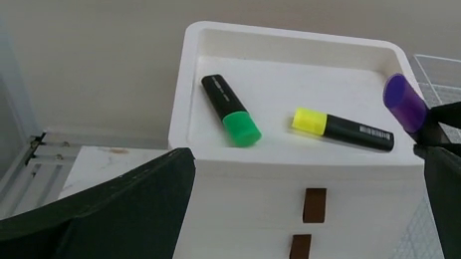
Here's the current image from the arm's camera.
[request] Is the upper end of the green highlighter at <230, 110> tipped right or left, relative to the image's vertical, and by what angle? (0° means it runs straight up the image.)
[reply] Left by 31 degrees
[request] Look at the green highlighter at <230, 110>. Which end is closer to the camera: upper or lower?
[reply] Lower
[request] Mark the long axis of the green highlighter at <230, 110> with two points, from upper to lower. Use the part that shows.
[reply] <209, 74> and <251, 145>
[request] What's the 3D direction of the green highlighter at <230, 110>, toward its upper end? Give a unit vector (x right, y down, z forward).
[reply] (-0.36, -0.63, 0.69)
